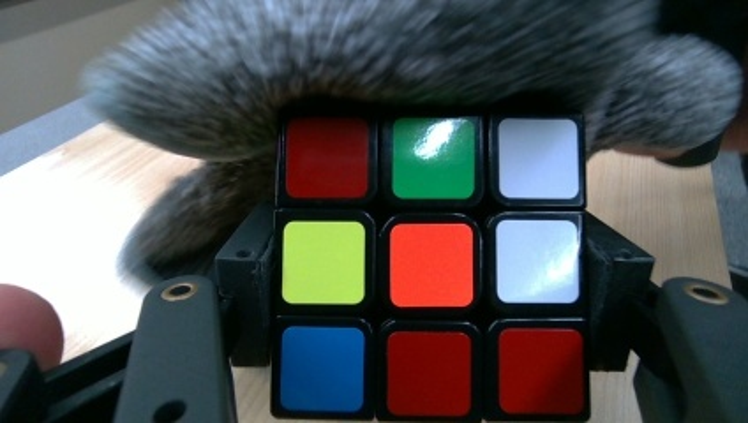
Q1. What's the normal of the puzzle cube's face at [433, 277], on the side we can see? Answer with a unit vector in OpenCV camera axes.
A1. [-0.05, -0.06, -1.00]

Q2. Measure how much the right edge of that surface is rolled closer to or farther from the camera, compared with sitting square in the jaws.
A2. closer by 3°

